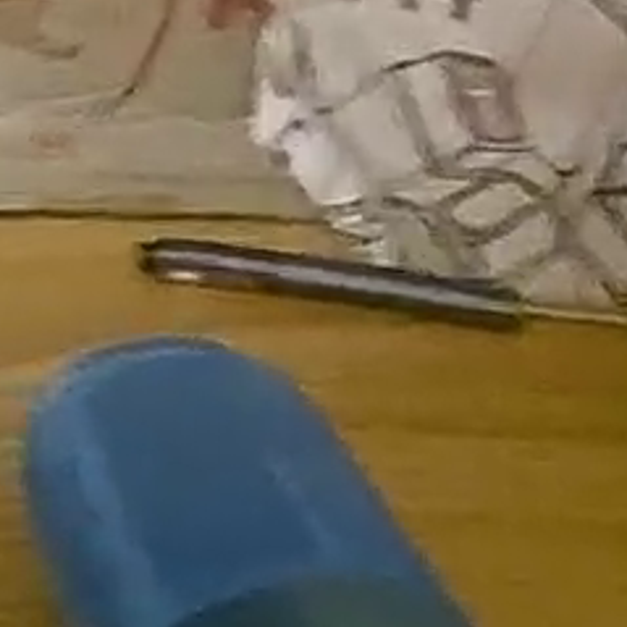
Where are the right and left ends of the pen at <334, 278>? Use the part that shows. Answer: <526, 314> and <140, 253>
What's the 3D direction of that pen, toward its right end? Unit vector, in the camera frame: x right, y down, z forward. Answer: x=0.99, y=0.10, z=0.10
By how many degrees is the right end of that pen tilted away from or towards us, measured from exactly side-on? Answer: away by 7°
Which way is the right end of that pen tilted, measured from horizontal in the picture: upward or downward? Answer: down
